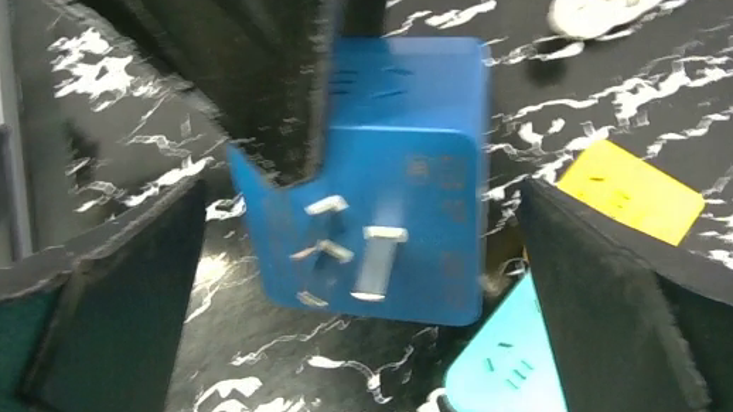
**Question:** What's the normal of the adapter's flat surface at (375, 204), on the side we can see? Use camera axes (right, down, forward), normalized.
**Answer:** x=-0.21, y=0.62, z=-0.76

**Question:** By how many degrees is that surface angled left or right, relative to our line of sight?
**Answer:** left by 15 degrees

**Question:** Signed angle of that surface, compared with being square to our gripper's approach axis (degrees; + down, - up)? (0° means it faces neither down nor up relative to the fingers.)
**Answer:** -19

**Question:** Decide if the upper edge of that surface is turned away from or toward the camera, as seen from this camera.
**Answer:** toward the camera

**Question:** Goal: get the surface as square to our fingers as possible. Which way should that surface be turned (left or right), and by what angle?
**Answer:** turn it right by 13 degrees

